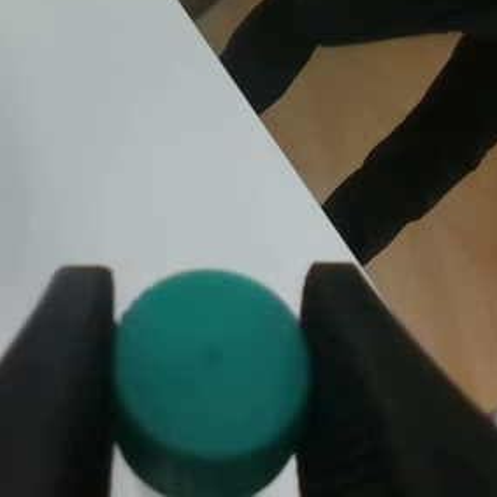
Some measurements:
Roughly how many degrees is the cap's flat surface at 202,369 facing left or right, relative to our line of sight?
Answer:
3 deg right
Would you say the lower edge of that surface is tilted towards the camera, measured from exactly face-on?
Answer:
yep
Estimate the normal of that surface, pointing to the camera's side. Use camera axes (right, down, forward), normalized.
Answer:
[0.08, -0.63, -0.77]
